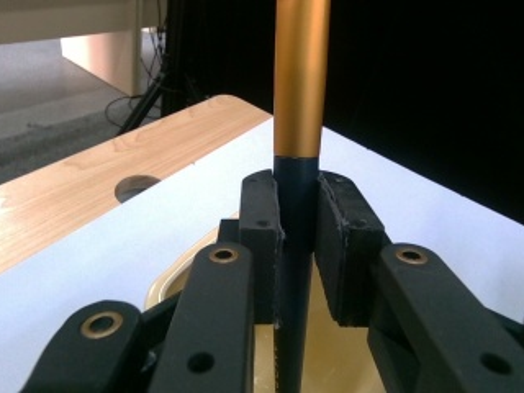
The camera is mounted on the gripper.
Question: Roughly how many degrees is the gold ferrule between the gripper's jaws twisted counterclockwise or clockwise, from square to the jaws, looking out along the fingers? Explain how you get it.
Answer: Ends: lower [298, 157]; upper [304, 0]
Axis, upper to lower (right, down, forward): (-0.01, 0.94, 0.34)
Fingers: (-0.01, -0.32, 0.95)
Result: 0 degrees

